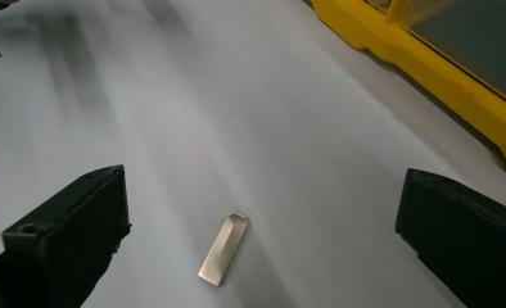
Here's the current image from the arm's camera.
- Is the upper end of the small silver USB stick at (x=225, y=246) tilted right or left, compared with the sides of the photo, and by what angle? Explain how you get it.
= Ends: upper (x=241, y=213); lower (x=207, y=281)
Result: Right by 27 degrees.
